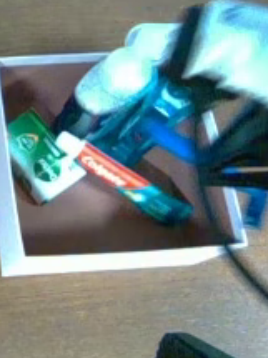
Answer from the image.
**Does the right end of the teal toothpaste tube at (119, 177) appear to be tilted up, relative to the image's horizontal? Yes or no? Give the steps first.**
Ends: right (184, 223); left (59, 135)
Result: No.

